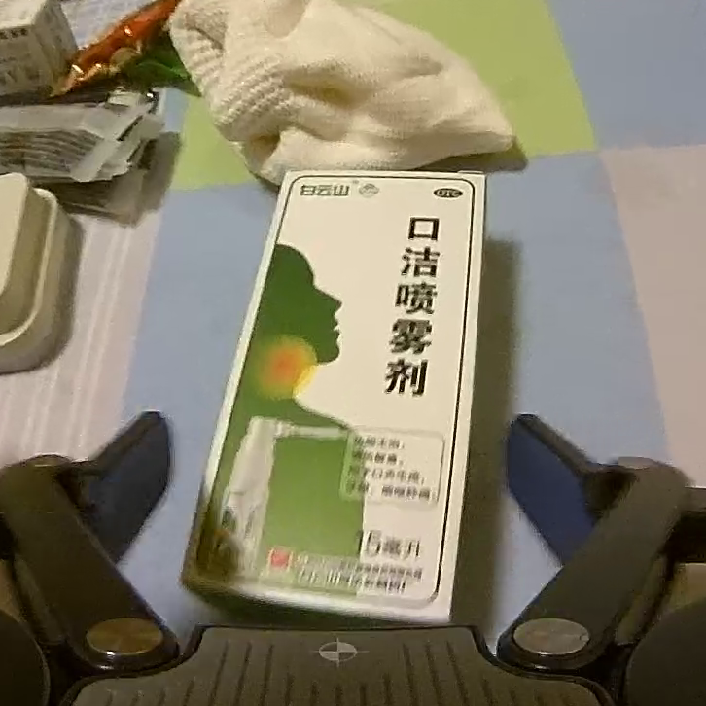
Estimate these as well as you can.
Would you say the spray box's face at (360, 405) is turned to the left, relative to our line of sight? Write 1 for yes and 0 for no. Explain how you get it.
Normal (right, down, forward): (-0.14, -0.49, -0.86)
Result: 1
